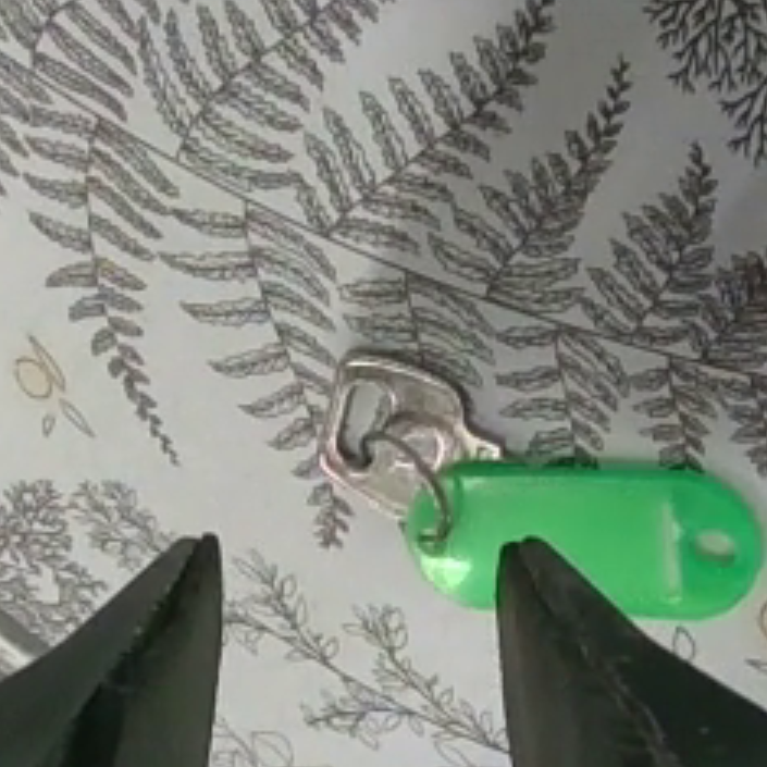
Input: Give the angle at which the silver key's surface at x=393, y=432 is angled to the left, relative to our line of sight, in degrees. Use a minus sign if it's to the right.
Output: 27
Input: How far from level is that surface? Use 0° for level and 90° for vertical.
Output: 0 degrees
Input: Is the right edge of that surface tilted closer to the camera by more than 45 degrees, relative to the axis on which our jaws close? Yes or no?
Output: No
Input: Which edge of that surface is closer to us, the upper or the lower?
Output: Upper
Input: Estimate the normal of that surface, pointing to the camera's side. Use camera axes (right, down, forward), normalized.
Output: [-0.40, 0.46, -0.80]
